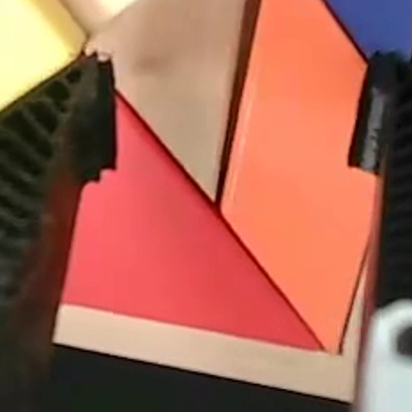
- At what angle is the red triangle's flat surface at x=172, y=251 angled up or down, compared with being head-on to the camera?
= down by 36 degrees
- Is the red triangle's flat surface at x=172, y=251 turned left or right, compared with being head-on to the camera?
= left
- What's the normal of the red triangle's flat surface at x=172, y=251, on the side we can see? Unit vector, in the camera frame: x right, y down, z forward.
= [-0.14, 0.54, -0.83]
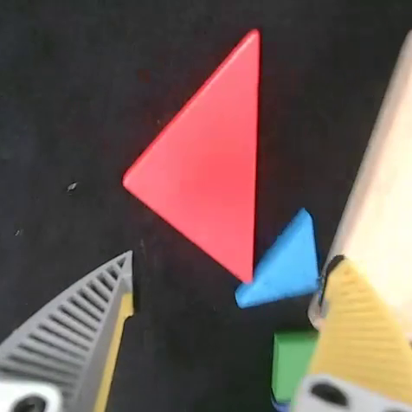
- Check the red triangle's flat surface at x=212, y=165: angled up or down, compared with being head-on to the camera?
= down
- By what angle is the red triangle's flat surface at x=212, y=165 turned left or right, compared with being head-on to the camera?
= right by 9 degrees
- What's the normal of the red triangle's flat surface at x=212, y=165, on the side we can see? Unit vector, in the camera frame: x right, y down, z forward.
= [0.13, 0.40, -0.91]
